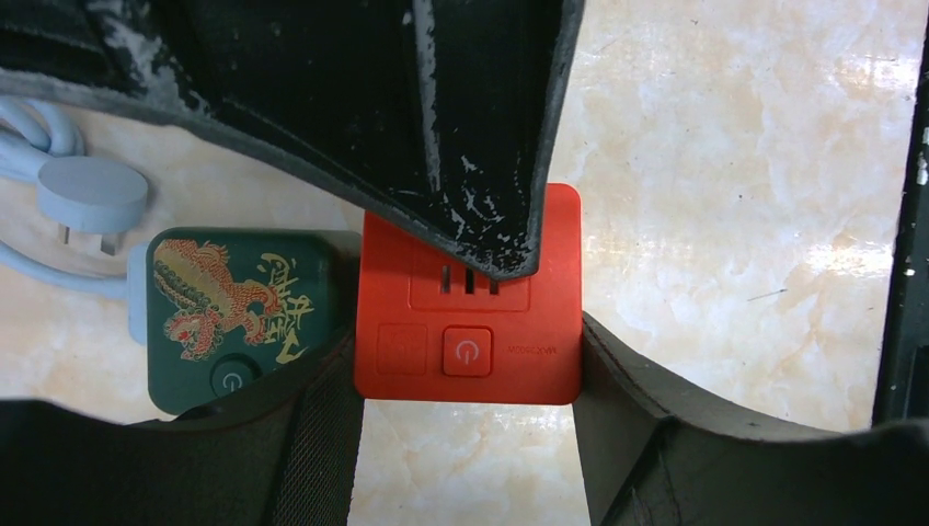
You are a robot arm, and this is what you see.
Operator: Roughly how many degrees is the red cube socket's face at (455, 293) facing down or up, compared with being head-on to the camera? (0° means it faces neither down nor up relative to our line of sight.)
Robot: up by 6°
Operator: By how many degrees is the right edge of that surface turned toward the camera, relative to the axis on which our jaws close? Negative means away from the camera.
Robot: 1
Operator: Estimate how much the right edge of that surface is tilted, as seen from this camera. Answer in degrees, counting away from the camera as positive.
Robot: -3
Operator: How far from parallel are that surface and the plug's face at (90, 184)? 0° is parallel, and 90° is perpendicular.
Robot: 47°
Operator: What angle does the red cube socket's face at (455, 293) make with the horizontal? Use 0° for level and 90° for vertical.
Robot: 13°
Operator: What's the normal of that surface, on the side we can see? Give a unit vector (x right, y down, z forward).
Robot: (-0.03, -0.17, -0.99)
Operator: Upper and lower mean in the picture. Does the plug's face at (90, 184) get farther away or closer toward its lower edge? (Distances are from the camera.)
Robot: closer
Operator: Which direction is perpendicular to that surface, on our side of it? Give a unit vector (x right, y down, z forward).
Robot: (0.43, -0.69, -0.58)
